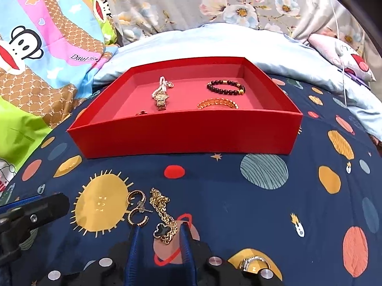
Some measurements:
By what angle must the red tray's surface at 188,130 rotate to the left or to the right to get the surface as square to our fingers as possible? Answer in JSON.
{"turn": "right", "degrees": 12}
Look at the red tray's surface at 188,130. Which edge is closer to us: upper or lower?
The upper edge
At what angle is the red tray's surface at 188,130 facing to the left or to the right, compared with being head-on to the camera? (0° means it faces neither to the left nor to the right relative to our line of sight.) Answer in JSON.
{"direction": "left", "degrees": 4}
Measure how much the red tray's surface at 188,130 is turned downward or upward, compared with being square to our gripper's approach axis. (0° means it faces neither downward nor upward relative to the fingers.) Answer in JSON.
{"direction": "down", "degrees": 42}
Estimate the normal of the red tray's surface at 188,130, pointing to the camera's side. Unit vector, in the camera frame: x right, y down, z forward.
x=-0.05, y=0.66, z=-0.75
